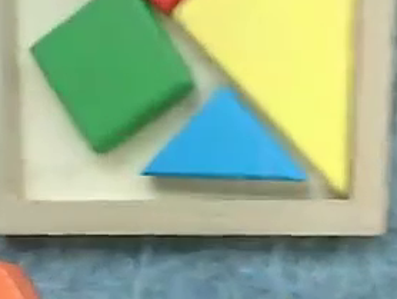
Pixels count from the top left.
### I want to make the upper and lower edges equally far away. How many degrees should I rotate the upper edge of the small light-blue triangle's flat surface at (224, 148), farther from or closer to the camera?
Turn it closer to the camera by 3 deg

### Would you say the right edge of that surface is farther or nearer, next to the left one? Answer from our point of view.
Nearer

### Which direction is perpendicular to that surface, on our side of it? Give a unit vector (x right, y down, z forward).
(-0.30, -0.04, -0.95)

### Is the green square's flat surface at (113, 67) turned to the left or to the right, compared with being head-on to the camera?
Left

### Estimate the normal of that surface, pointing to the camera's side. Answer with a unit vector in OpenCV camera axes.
(-0.31, -0.06, -0.95)

